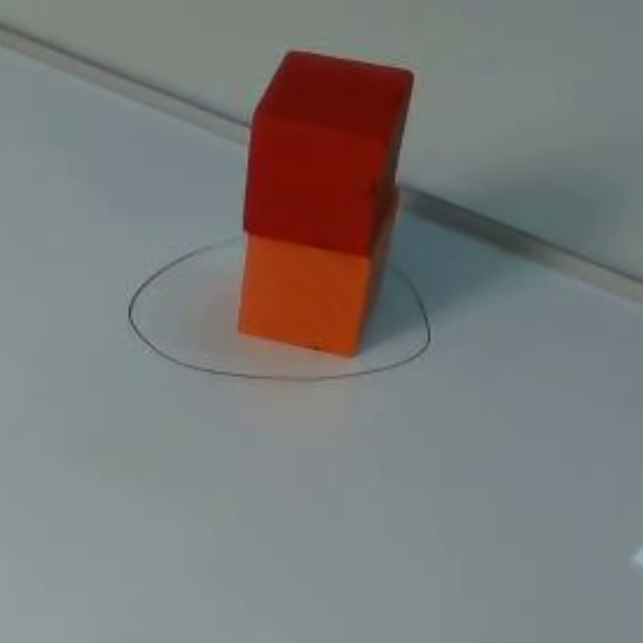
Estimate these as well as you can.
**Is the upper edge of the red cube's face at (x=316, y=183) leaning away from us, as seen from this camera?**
no

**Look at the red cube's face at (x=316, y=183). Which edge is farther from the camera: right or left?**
left

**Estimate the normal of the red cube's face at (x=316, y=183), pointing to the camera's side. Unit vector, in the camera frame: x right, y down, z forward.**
[-0.24, 0.56, -0.79]

